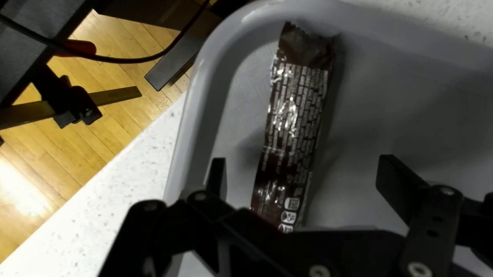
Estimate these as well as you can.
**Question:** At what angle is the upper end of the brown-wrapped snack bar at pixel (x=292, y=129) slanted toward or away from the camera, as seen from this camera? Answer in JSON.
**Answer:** {"direction": "toward", "degrees": 16}

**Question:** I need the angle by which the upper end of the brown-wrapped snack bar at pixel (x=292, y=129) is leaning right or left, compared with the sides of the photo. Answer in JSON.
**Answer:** {"direction": "right", "degrees": 10}

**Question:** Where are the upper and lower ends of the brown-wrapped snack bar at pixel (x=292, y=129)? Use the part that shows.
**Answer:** (x=310, y=25) and (x=274, y=230)

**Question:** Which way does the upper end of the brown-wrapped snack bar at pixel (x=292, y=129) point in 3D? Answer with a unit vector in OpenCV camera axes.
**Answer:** (0.12, -0.95, -0.29)

